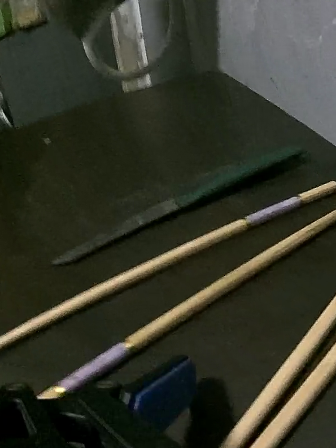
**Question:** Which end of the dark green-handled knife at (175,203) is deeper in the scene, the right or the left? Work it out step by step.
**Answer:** Ends: right (301,147); left (54,267)
Axis, left to right (right, down, forward): x=0.89, y=-0.43, z=0.17
Result: right

